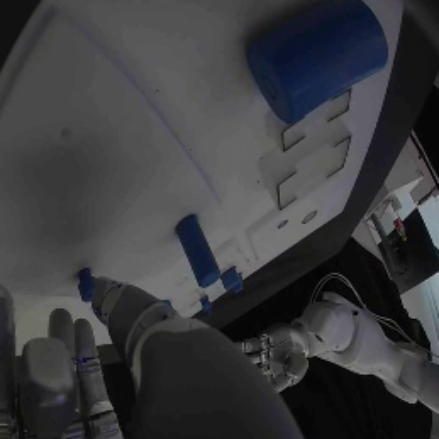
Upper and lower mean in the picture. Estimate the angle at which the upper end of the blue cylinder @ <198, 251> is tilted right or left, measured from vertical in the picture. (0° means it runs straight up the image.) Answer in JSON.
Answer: {"direction": "left", "degrees": 24}
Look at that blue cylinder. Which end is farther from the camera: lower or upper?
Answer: the upper end
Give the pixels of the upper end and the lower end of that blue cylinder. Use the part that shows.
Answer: <183, 219> and <212, 284>
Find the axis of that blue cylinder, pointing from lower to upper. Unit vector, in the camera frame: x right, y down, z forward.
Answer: (-0.47, -0.78, 0.41)
